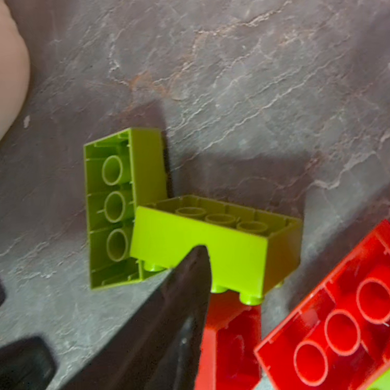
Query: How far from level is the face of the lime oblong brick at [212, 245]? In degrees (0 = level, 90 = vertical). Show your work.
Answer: Normal (right, down, forward): [-0.64, 0.10, -0.76]
Up: [-0.64, 0.10, -0.76]
Result: 1°.
